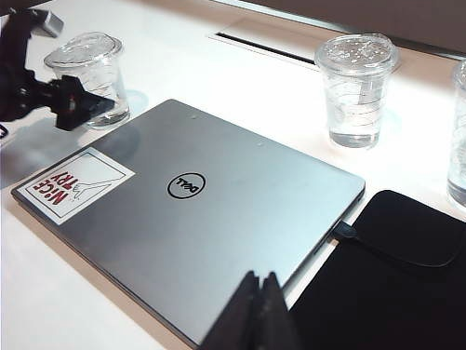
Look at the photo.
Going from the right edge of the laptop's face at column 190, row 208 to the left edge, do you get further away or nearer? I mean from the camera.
further away
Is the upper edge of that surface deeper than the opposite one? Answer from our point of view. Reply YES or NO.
YES
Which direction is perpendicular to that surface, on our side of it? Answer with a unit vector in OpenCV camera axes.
(-0.14, -0.74, -0.66)
